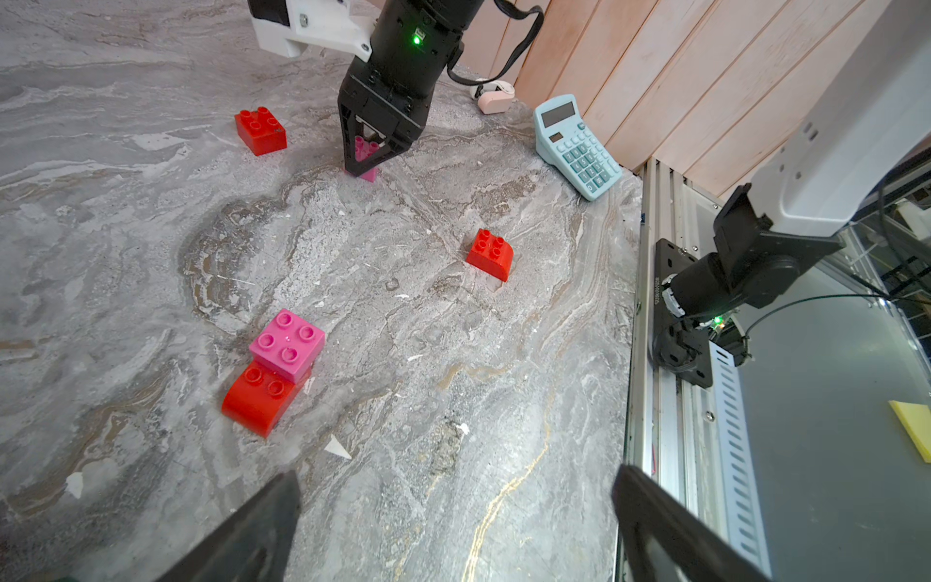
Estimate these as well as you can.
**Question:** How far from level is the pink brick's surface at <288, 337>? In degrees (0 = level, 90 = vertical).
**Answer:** 1°

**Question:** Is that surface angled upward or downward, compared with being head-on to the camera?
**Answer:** Up

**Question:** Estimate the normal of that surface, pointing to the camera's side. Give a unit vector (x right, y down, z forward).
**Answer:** (0.36, -0.49, -0.79)

